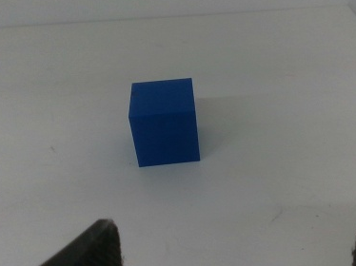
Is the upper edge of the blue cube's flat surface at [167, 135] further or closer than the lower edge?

closer

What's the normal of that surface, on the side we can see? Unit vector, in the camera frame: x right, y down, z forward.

x=0.05, y=0.61, z=-0.79

